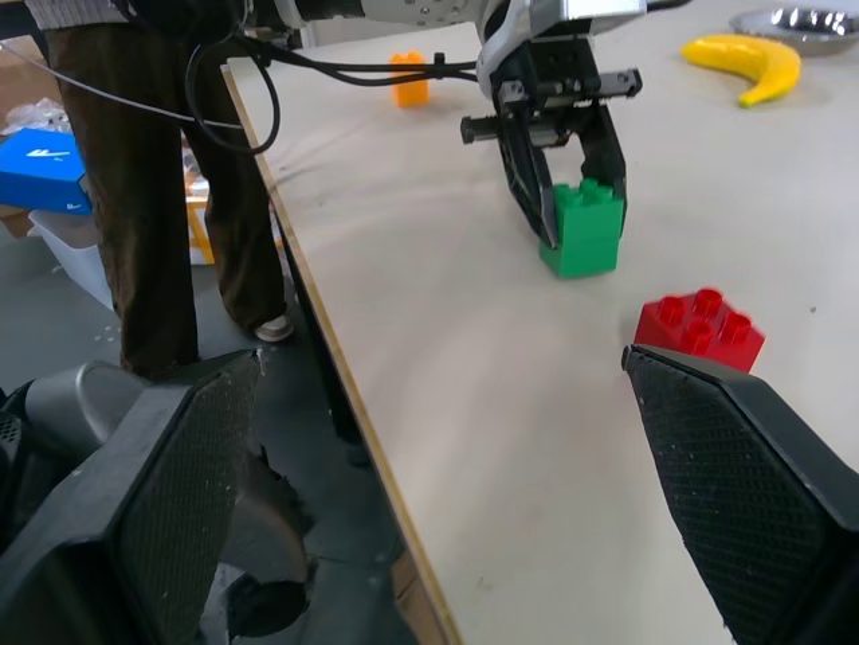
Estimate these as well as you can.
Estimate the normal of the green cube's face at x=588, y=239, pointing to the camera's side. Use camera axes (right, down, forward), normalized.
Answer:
(0.14, 0.50, -0.85)
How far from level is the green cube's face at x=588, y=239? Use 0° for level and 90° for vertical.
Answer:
80°
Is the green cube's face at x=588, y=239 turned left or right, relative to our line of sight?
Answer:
Right
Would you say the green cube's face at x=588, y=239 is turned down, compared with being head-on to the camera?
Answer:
Yep
